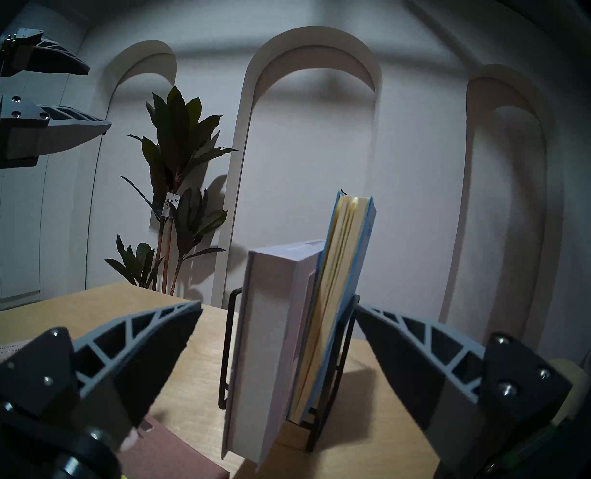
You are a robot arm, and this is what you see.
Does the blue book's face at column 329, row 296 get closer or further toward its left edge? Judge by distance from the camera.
Further.
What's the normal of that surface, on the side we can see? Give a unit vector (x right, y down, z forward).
(-0.41, 0.02, -0.91)
